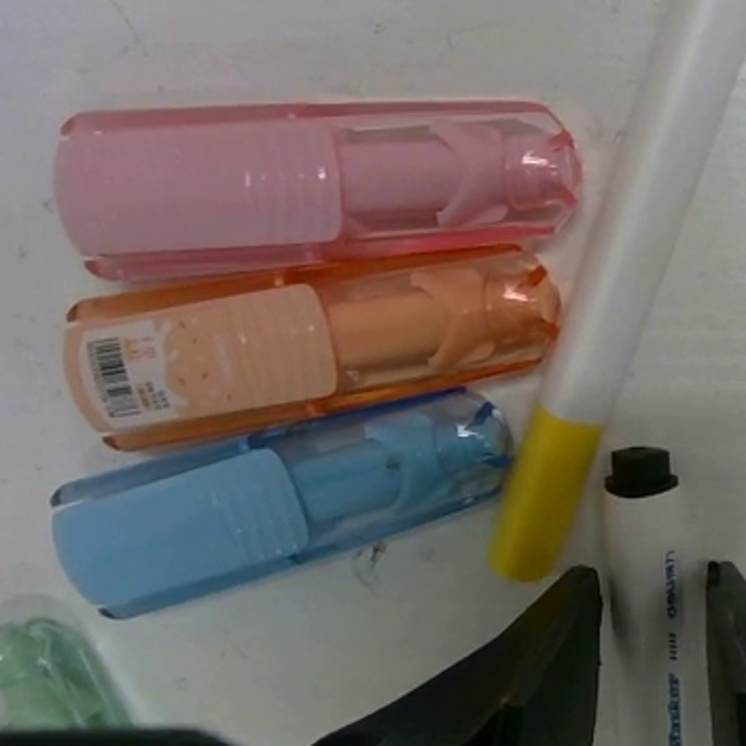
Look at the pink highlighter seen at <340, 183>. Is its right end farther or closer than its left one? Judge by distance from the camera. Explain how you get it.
Ends: right <579, 165>; left <56, 206>
Axis, left to right (right, down, forward): x=0.92, y=-0.08, z=-0.38
Result: closer
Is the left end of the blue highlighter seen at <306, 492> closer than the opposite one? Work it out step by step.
Ends: left <62, 567>; right <508, 430>
Axis, right to left (right, down, forward): x=-0.87, y=0.31, z=0.38
Result: no
